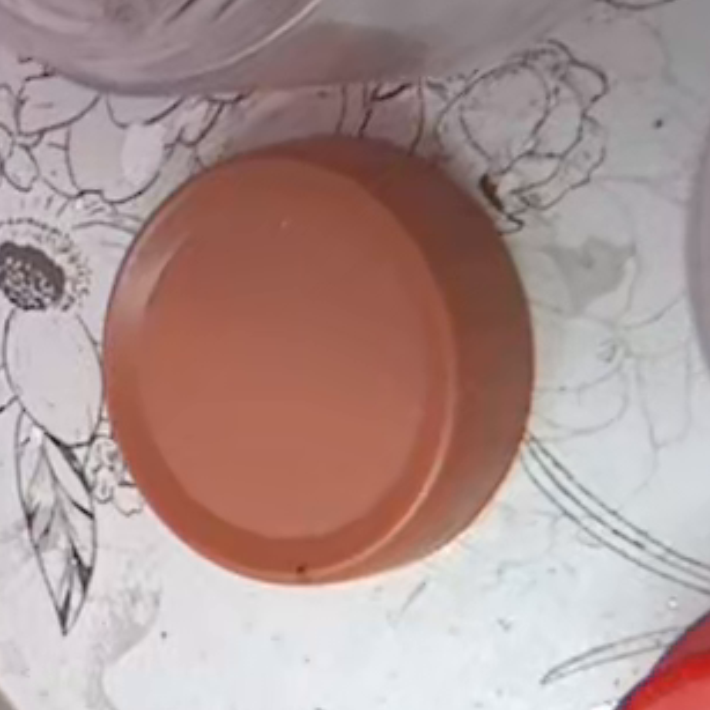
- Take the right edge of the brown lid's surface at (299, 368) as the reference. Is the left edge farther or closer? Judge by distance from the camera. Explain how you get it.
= Normal (right, down, forward): (-0.48, 0.12, -0.87)
Result: farther
